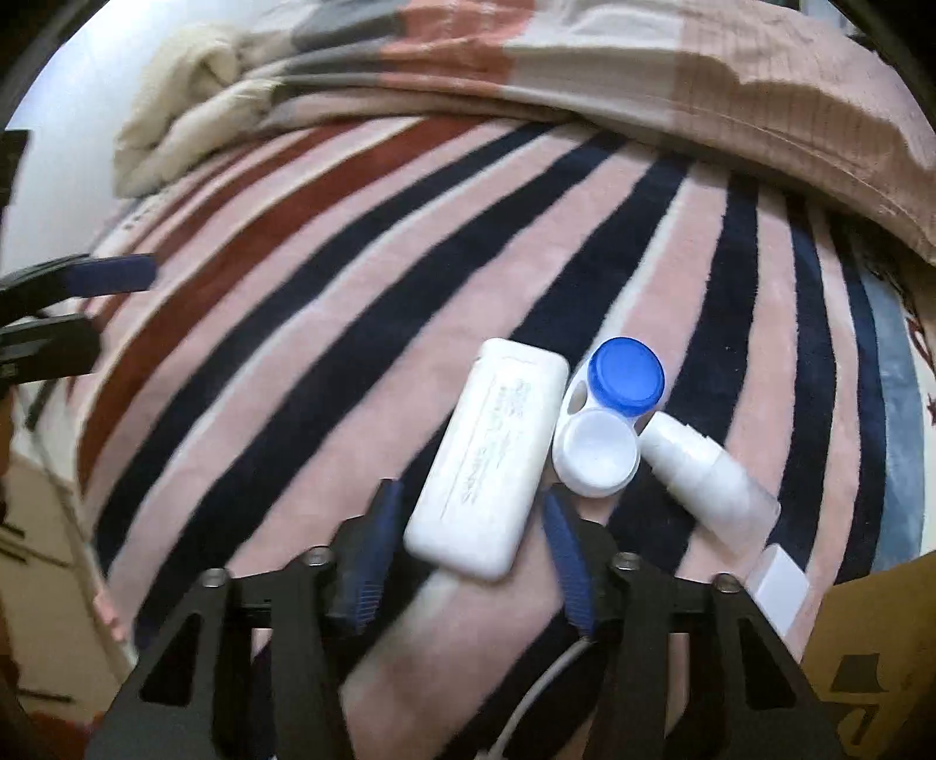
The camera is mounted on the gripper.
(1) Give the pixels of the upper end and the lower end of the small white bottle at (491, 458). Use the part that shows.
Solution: (532, 345) and (446, 569)
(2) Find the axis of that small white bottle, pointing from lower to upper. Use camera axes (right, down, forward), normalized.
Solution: x=0.36, y=-0.81, z=0.46
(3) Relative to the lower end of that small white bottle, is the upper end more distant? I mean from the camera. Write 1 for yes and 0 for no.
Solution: 1
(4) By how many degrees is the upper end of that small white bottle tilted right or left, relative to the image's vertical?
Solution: Right by 21°
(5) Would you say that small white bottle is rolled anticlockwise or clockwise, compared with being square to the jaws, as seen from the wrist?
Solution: Clockwise
